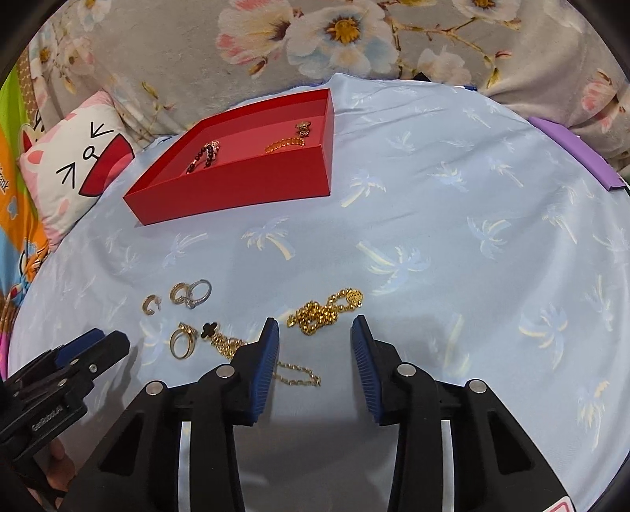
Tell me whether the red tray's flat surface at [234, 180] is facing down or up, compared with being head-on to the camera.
Down
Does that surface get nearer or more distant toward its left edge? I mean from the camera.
More distant
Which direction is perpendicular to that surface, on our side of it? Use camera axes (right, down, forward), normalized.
(-0.08, 0.77, -0.63)
